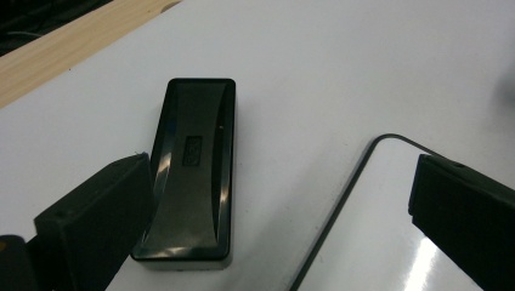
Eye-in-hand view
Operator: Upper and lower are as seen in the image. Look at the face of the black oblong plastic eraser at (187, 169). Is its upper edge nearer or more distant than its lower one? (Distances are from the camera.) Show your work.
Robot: Normal (right, down, forward): (0.02, -0.51, -0.86)
Result: More distant.
